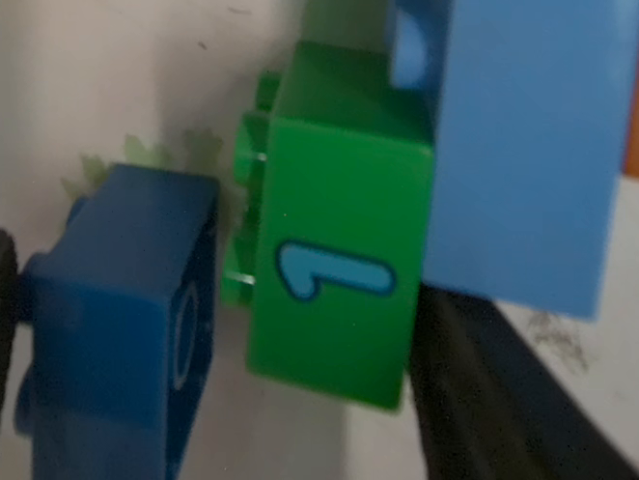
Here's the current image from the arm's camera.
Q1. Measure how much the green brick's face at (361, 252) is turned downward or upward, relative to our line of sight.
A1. 31 degrees down

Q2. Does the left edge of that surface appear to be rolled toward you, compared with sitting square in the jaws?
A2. No

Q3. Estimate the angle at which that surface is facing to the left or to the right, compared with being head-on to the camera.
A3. 4 degrees left

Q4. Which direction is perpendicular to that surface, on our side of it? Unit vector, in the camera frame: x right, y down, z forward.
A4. (-0.12, 0.50, -0.86)

